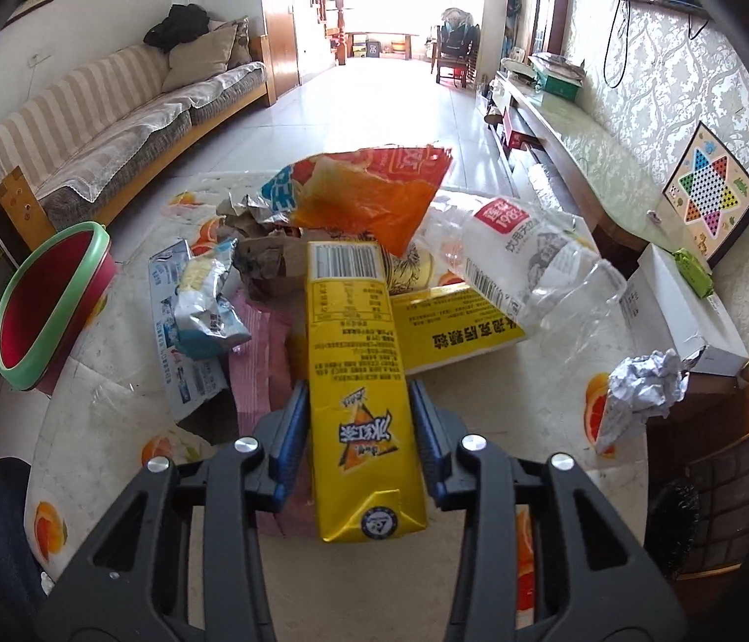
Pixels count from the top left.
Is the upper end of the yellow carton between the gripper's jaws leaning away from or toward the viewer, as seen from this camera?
Away

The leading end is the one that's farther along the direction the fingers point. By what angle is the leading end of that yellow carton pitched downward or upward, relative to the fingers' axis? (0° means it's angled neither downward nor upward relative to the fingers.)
43 degrees up

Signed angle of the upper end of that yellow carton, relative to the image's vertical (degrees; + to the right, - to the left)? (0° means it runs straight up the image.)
-5

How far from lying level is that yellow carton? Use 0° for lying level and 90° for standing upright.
3 degrees

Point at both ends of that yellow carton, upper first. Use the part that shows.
(342, 239) and (371, 540)

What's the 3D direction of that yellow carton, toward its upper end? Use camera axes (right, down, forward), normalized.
(-0.12, -0.87, 0.49)

